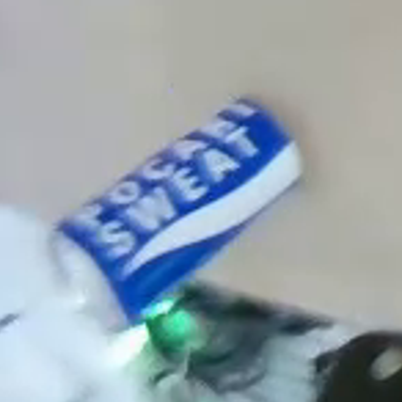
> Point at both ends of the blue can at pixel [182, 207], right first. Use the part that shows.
[282, 127] and [86, 287]
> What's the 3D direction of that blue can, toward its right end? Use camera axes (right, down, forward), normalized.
[0.72, -0.56, 0.42]
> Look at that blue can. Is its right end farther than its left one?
yes
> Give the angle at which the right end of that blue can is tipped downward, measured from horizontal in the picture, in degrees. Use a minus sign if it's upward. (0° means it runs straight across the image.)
-39
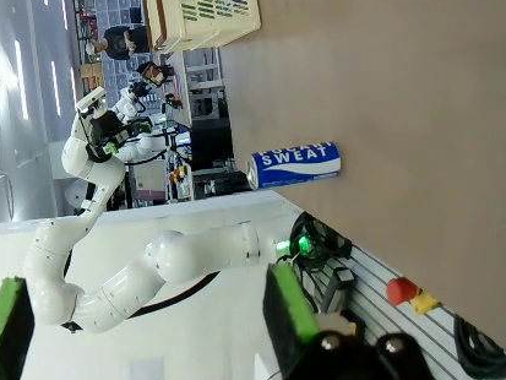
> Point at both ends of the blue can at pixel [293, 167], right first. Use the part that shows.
[339, 157] and [247, 176]
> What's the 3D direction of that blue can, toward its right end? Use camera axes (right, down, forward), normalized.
[0.97, -0.19, 0.13]
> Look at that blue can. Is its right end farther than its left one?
yes
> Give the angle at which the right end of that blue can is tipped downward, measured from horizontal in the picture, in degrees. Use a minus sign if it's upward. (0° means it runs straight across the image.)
-12
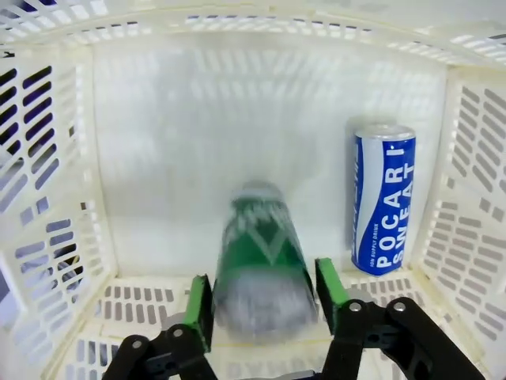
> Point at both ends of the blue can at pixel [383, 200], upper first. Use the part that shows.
[384, 124] and [376, 275]
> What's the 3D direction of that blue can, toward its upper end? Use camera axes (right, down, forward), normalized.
[-0.15, -0.91, -0.39]
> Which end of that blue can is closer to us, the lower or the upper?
upper
